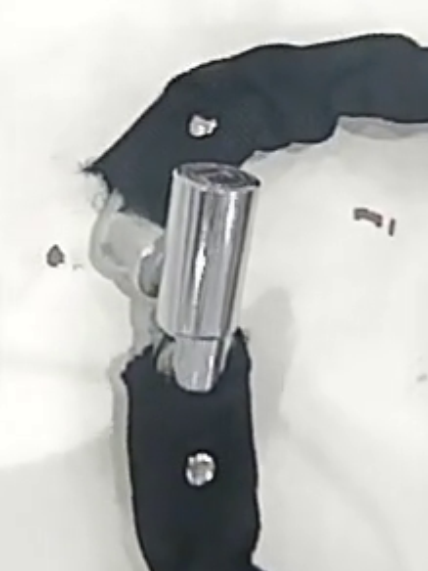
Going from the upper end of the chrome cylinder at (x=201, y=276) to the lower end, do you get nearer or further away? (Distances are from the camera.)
further away

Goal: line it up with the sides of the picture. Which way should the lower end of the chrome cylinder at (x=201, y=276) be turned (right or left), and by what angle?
turn it right by 6 degrees

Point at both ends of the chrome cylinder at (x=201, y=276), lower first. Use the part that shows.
(x=188, y=391) and (x=214, y=163)

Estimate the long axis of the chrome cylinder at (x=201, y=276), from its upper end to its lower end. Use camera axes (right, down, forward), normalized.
x=-0.11, y=0.94, z=0.32

